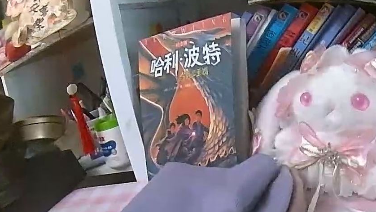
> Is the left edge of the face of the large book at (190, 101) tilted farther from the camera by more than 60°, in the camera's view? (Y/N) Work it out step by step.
Normal (right, down, forward): x=-0.64, y=0.02, z=-0.77
Result: N
